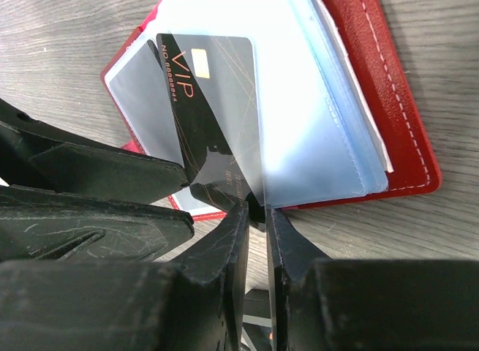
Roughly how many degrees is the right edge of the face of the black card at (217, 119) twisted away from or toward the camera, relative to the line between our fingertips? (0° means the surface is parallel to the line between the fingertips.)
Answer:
toward the camera by 37°
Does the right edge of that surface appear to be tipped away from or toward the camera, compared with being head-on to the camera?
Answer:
toward the camera
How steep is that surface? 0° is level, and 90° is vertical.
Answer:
1°
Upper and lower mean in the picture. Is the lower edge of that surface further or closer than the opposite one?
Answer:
further
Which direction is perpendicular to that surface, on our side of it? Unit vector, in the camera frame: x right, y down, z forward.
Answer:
(-0.65, 0.42, -0.63)
